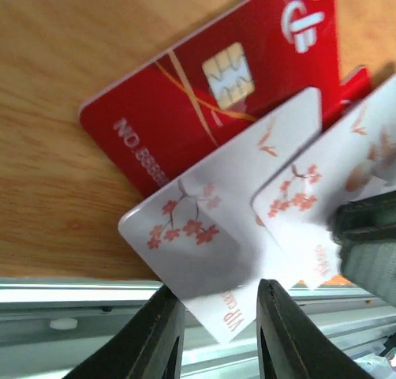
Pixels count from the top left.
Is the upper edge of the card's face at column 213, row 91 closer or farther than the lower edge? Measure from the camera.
closer
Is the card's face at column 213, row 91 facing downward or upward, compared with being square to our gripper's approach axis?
downward
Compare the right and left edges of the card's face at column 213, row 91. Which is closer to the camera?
the left edge
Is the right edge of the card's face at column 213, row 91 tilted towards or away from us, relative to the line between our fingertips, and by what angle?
away from us by 28°
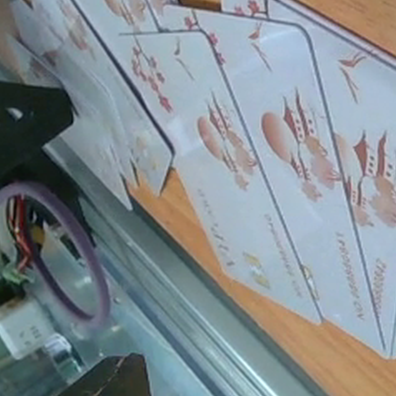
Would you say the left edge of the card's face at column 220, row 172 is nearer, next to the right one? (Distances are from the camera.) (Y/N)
N
